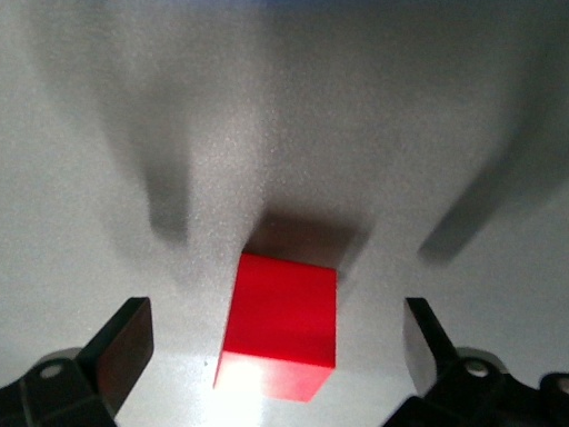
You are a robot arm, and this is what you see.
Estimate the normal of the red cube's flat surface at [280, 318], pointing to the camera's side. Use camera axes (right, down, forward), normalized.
x=0.18, y=-0.59, z=-0.79
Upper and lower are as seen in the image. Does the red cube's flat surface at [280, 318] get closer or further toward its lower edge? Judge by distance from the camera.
Closer.
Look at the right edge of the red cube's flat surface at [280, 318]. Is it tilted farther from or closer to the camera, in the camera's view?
Farther from the camera.
